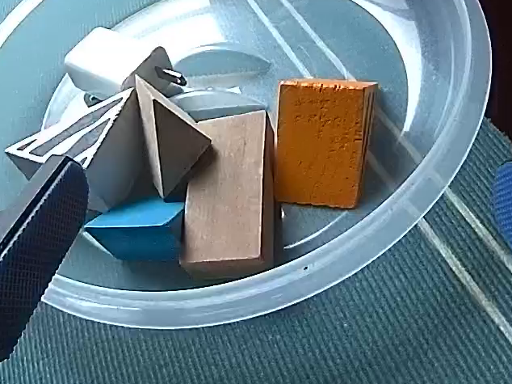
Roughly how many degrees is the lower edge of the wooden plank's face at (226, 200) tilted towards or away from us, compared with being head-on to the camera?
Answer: Towards by 31°.
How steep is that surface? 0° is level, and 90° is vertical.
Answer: 5°.
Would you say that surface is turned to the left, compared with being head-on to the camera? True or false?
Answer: True.
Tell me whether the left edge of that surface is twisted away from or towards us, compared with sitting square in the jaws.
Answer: Away.
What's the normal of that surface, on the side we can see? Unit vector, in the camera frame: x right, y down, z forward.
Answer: x=-0.30, y=-0.50, z=-0.81
